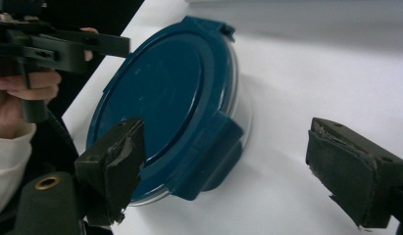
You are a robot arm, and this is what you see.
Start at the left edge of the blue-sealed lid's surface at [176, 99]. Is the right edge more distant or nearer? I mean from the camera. nearer
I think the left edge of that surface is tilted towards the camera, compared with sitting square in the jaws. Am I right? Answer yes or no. no
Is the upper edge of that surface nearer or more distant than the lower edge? more distant
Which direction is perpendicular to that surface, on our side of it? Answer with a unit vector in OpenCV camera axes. [-0.58, -0.37, -0.73]
